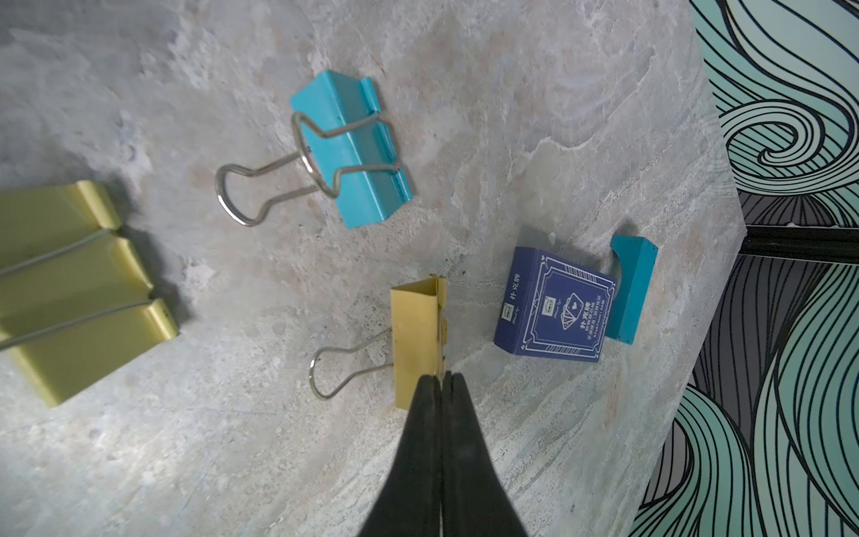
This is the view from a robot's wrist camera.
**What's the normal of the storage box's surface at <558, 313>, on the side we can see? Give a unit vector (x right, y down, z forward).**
(0.49, 0.06, -0.87)

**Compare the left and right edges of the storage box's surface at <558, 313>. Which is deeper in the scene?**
The right edge

